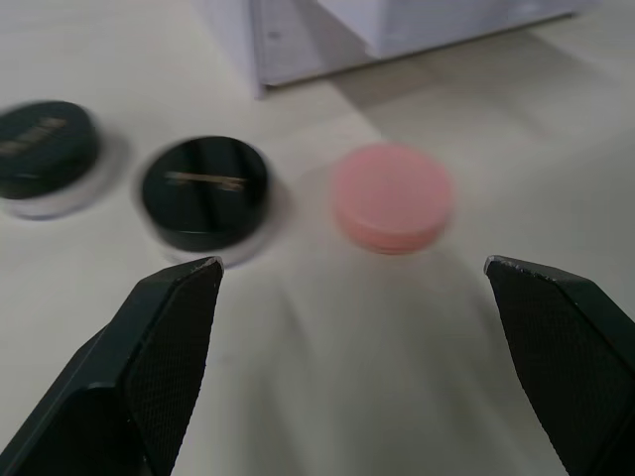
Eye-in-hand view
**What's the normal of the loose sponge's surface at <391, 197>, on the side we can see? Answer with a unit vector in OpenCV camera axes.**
x=-0.09, y=-0.58, z=-0.81

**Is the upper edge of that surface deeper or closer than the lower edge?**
deeper

